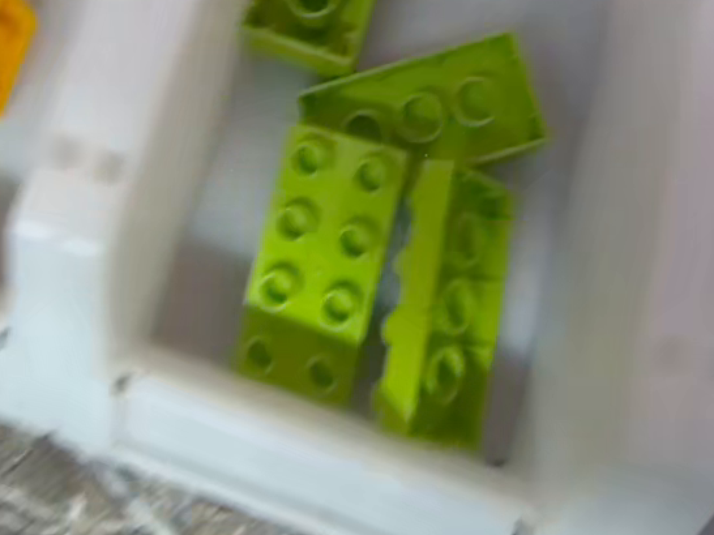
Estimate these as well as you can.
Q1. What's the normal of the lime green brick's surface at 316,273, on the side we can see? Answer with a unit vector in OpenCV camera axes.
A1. x=-0.01, y=0.16, z=-0.99

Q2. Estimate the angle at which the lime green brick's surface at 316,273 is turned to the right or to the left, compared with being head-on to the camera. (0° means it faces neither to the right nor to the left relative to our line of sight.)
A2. 3° left

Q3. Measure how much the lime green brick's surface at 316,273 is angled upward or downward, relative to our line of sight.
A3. 9° down

